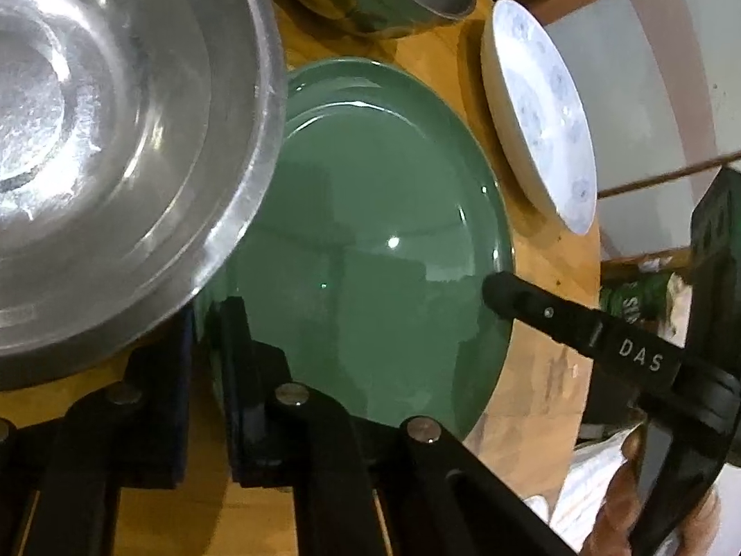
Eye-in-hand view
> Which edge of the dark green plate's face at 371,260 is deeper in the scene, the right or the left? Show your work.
Normal (right, down, forward): (0.67, -0.04, -0.74)
Result: Right
